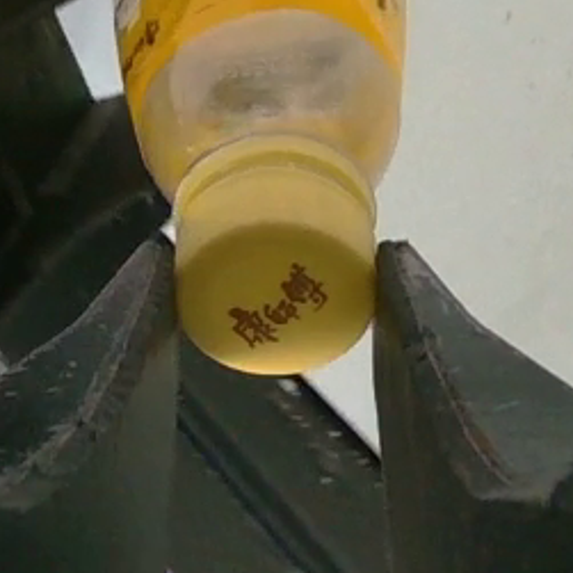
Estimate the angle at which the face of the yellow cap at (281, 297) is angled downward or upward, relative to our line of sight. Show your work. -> Normal (right, down, forward): x=0.00, y=0.58, z=-0.81
Result: 36° down
